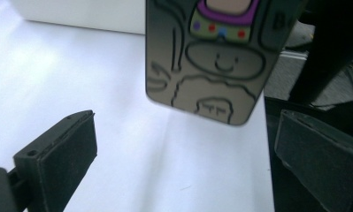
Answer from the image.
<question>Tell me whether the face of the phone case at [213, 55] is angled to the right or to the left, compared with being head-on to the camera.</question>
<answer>To the left.</answer>
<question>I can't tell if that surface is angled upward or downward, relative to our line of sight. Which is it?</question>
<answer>Downward.</answer>
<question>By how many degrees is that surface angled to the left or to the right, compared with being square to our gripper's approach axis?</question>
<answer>To the left by 22 deg.</answer>
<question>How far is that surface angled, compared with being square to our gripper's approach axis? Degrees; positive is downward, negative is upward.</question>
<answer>18</answer>
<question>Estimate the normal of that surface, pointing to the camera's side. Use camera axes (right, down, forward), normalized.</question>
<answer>x=-0.32, y=0.56, z=-0.77</answer>
